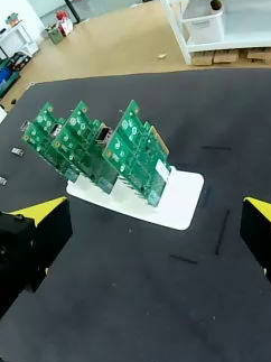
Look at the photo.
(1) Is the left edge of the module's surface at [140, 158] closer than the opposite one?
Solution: yes
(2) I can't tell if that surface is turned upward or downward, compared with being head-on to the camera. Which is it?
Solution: downward
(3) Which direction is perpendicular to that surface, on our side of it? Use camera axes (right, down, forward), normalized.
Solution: [0.82, 0.19, -0.53]
